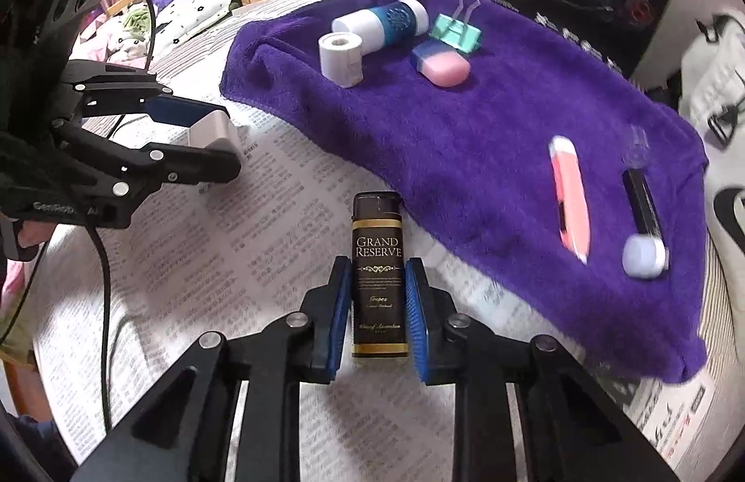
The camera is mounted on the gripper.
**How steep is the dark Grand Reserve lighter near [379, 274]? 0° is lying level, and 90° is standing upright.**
2 degrees

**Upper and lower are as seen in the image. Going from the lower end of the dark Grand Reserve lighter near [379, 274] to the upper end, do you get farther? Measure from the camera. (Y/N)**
Y

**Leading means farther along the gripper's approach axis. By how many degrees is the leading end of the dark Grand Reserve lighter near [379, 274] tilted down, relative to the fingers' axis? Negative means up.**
-47

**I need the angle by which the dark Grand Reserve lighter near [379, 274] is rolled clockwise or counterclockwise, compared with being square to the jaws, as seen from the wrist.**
counterclockwise by 2 degrees

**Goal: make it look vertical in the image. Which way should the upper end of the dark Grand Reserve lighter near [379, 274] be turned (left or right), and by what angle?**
turn it right by 2 degrees

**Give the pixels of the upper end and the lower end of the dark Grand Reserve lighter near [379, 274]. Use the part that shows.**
[376, 191] and [381, 357]

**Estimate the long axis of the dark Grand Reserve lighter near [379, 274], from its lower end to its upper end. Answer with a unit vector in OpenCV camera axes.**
(-0.02, -0.94, 0.33)

